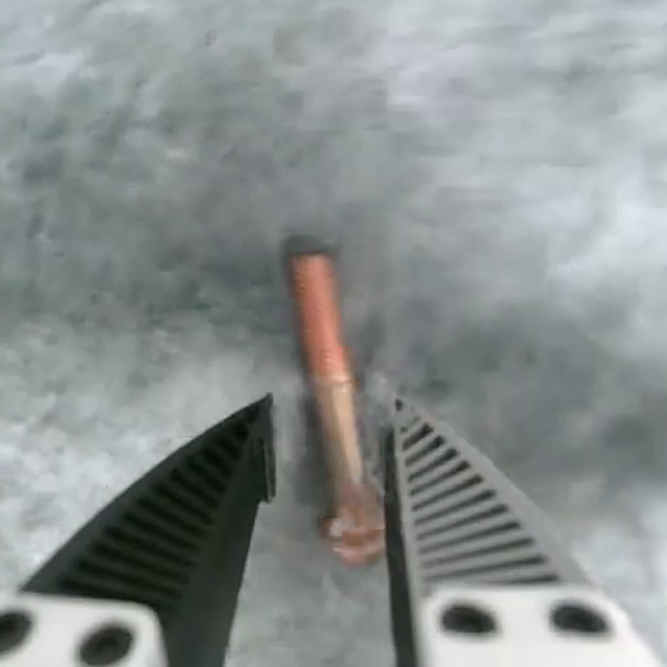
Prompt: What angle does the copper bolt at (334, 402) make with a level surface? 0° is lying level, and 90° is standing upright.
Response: 1 deg

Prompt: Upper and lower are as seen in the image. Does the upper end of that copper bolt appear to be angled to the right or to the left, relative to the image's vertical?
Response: Left

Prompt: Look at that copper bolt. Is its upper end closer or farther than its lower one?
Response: Closer

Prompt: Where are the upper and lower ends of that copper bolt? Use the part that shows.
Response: (308, 252) and (363, 563)

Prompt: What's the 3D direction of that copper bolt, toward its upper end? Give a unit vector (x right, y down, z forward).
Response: (-0.17, -0.95, -0.25)

